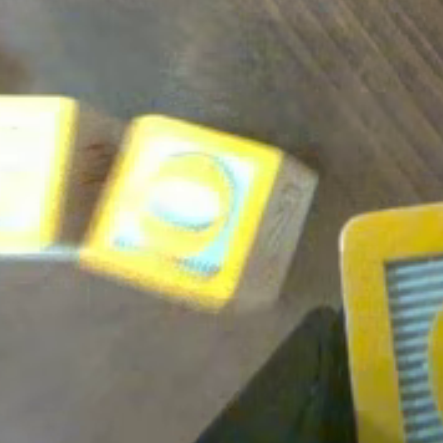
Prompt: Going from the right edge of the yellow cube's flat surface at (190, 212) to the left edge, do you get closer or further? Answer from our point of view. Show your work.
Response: Normal (right, down, forward): x=-0.36, y=-0.10, z=-0.93
Result: further

